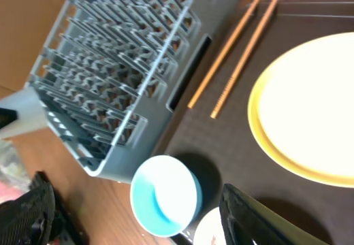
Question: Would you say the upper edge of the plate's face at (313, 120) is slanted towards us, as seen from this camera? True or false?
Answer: false

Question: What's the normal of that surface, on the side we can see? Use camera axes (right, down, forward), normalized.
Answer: [-0.48, -0.27, -0.84]

